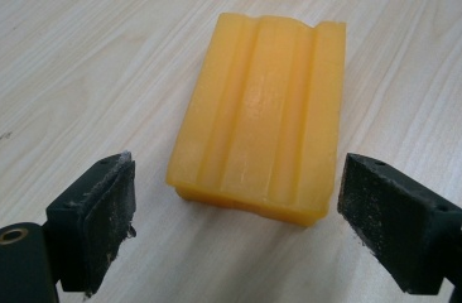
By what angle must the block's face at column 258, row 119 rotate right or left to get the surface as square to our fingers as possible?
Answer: turn it 7 degrees right
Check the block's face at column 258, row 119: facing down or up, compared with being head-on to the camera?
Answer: up
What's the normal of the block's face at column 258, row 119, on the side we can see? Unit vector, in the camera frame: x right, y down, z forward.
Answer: [-0.03, -0.39, -0.92]
